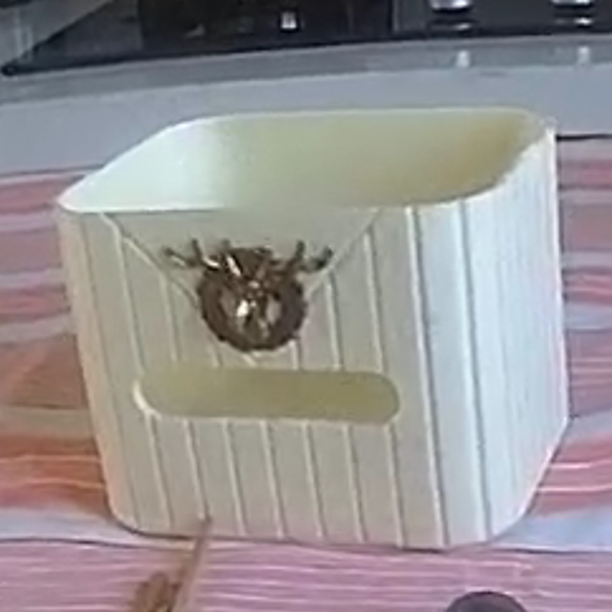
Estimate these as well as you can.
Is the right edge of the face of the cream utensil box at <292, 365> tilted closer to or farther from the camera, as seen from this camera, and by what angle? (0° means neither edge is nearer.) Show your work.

Normal (right, down, forward): (-0.35, 0.37, -0.86)
Result: 23° closer to the camera.

